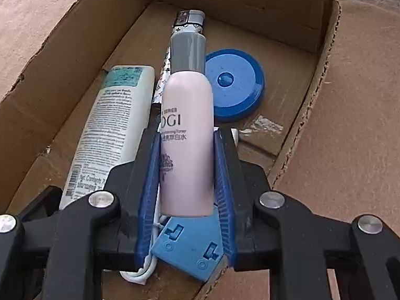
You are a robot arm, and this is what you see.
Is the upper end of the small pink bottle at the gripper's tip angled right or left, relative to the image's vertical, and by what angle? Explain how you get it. Ends: upper <190, 70>; lower <185, 216>
Result: right by 2 degrees
